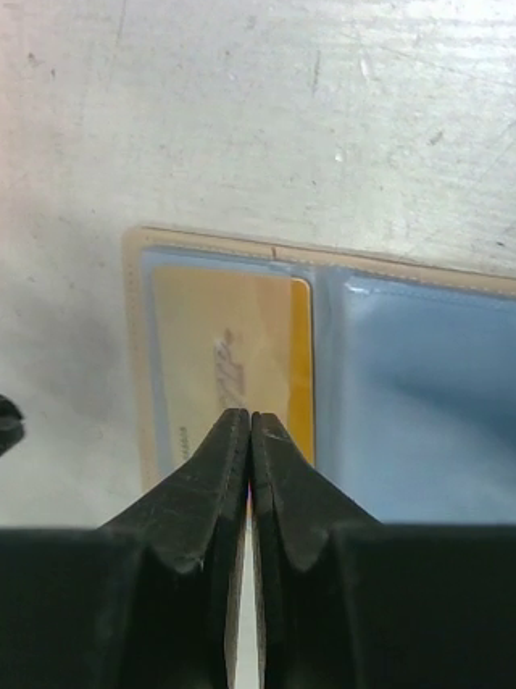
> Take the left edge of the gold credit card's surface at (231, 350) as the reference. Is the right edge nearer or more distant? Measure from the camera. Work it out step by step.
Normal (right, down, forward): [-0.61, 0.33, -0.72]
Result: nearer
